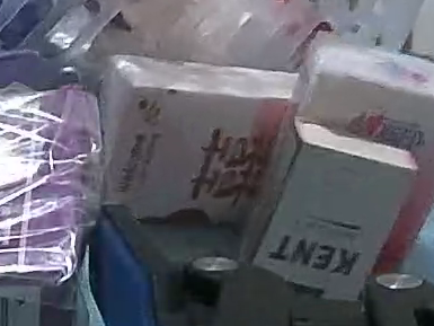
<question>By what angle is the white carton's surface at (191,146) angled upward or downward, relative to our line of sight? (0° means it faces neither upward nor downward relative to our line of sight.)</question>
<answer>33° downward</answer>
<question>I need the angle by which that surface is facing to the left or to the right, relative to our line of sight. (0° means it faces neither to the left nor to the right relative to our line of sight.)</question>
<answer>17° to the right</answer>
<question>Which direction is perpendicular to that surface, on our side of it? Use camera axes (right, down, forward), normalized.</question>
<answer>[0.27, 0.54, -0.80]</answer>
